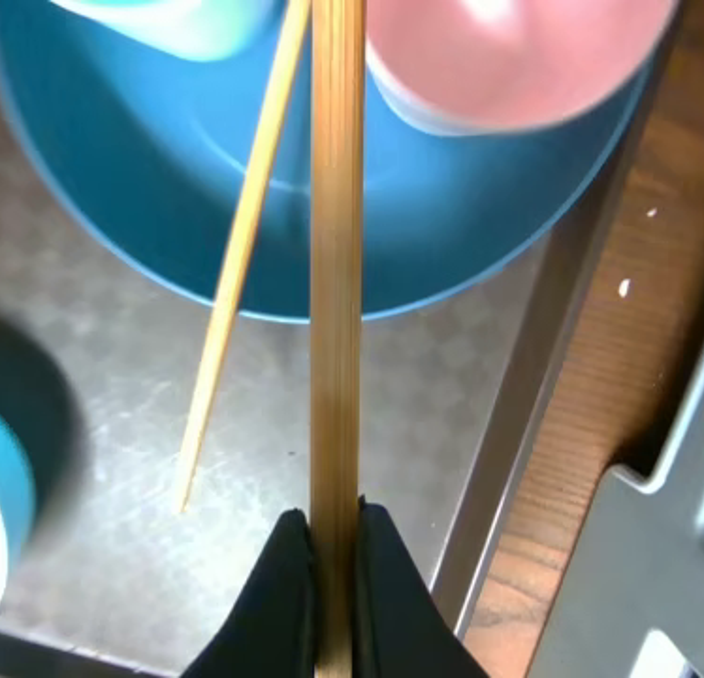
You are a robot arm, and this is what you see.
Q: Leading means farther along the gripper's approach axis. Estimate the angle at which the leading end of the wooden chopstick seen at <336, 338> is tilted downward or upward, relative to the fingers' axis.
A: upward by 71°
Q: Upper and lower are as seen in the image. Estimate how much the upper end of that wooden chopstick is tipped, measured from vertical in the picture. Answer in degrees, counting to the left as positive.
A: 0
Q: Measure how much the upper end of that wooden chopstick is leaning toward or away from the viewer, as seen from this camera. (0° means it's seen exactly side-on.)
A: toward the viewer by 8°
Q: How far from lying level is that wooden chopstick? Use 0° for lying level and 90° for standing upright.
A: 5°
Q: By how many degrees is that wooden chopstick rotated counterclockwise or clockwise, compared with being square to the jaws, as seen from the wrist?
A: 0°
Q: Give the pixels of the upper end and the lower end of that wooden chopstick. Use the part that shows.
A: <338, 0> and <333, 677>
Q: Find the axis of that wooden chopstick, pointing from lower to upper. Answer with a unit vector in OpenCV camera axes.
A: [0.01, -0.99, -0.11]
